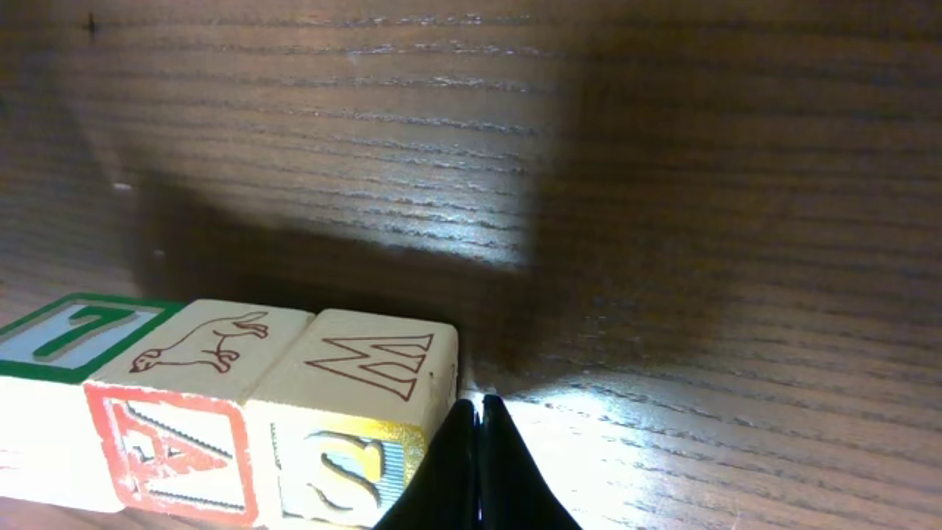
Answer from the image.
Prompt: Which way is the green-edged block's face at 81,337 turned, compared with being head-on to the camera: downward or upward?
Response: upward

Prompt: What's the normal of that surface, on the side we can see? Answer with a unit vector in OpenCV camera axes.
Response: x=-0.03, y=-0.87, z=-0.49

